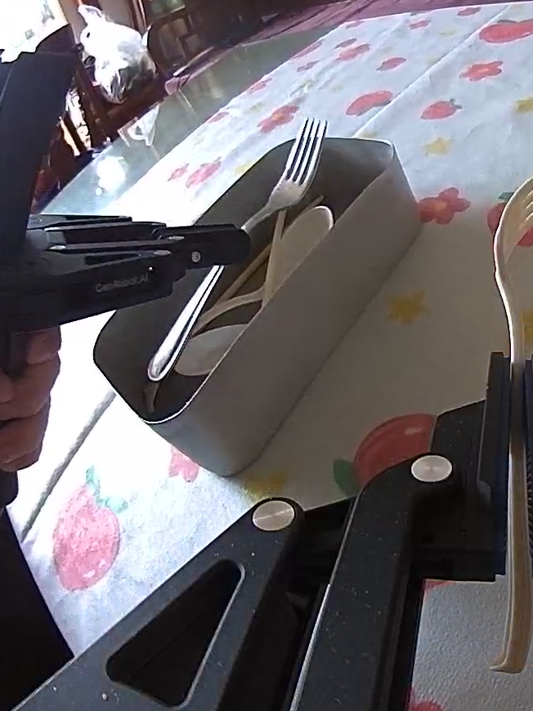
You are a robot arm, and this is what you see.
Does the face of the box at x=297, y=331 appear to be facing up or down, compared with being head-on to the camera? down
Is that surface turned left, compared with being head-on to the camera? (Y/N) N
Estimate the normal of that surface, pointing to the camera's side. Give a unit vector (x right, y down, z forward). (0.61, 0.29, -0.74)
